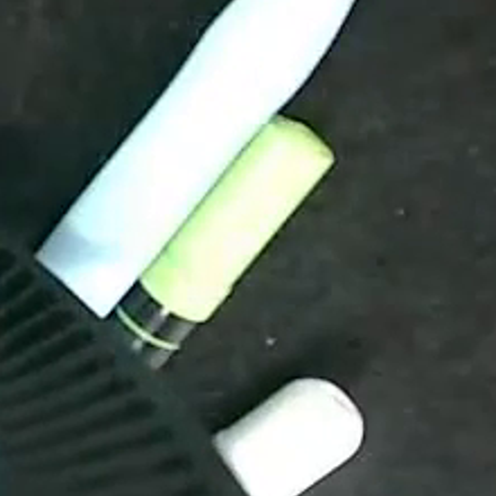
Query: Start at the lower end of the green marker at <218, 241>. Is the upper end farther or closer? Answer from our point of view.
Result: closer
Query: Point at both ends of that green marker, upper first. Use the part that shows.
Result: <312, 131> and <128, 348>
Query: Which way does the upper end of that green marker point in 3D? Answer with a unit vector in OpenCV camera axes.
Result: (0.61, -0.75, -0.27)
